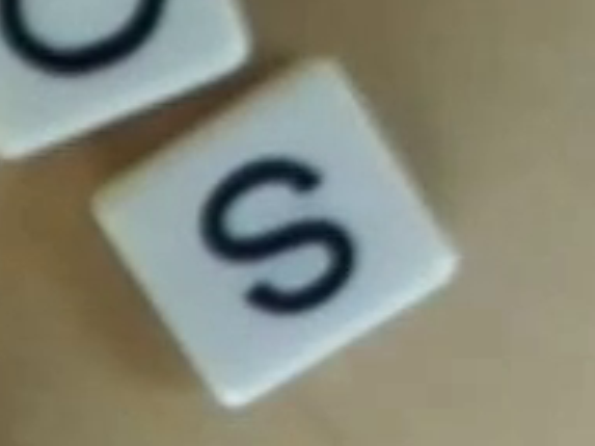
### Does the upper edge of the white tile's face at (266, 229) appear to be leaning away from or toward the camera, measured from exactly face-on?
Toward.

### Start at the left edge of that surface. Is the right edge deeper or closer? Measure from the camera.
Deeper.

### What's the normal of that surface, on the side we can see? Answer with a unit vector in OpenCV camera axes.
x=0.25, y=0.16, z=-0.96

